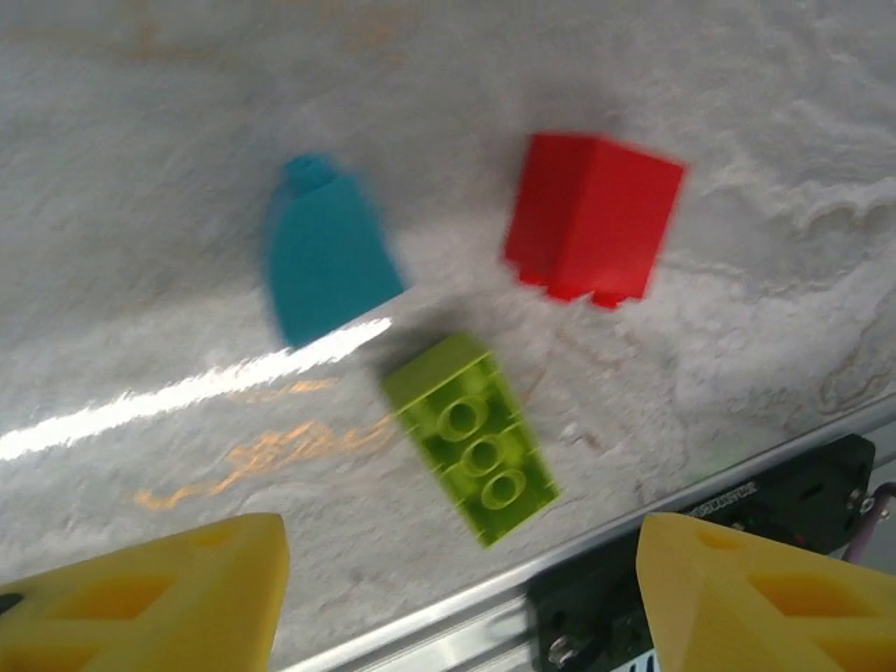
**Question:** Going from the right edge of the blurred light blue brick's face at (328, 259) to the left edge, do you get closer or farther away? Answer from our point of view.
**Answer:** Closer

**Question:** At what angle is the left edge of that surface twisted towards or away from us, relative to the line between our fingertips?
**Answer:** 23° towards us

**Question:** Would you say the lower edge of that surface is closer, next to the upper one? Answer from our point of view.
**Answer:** No

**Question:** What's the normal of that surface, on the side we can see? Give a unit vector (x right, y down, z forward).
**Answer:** x=0.37, y=0.33, z=-0.87

